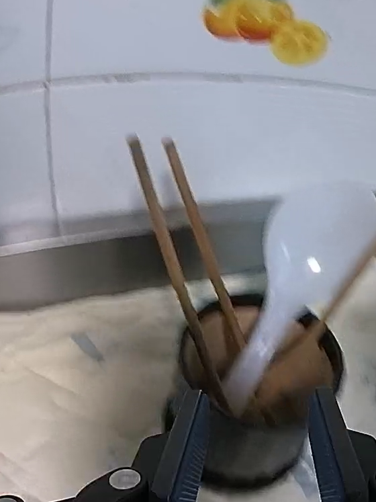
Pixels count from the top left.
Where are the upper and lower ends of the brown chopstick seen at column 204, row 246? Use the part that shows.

column 167, row 137 and column 244, row 355

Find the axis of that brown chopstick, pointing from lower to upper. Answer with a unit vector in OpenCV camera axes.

(-0.34, -0.94, -0.07)

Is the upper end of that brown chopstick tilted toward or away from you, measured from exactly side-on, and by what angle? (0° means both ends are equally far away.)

5 degrees toward

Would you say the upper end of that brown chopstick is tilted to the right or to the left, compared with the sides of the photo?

left

